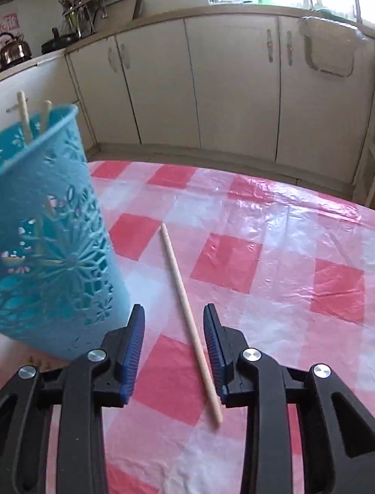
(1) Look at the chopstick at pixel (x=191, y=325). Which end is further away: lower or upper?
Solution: Upper.
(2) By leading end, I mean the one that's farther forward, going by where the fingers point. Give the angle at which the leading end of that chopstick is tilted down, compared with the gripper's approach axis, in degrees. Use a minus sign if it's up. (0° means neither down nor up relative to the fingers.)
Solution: -35
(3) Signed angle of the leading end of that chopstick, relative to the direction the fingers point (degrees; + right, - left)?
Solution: -16
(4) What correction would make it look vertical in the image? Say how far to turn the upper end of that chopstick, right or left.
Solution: Turn it right by 16 deg.
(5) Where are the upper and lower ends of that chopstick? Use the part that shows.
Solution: (x=161, y=223) and (x=220, y=424)
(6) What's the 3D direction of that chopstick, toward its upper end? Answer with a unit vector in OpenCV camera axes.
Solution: (-0.26, -0.72, 0.64)
